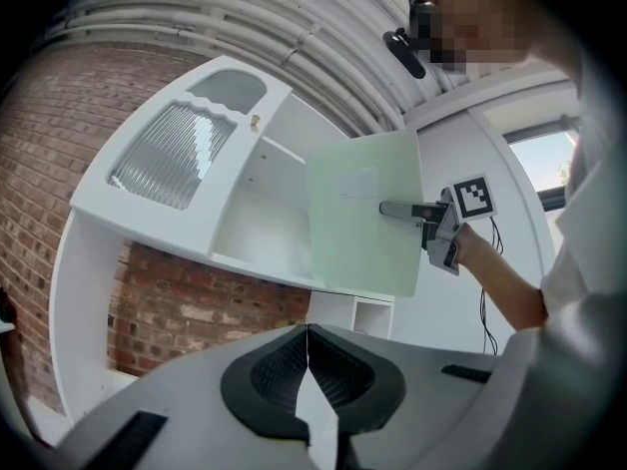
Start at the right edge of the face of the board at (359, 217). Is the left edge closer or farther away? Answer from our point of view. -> farther away
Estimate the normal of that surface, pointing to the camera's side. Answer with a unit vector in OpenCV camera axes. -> (-0.54, 0.15, -0.83)
